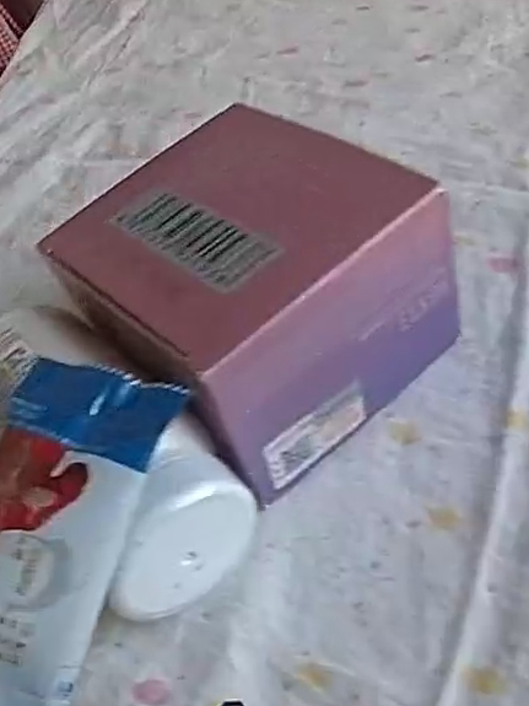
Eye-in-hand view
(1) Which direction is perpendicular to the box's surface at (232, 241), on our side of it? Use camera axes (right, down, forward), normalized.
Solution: [-0.23, -0.65, -0.73]
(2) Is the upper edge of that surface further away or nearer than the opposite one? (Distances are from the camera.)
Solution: Further away.
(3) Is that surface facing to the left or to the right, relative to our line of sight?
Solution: Left.
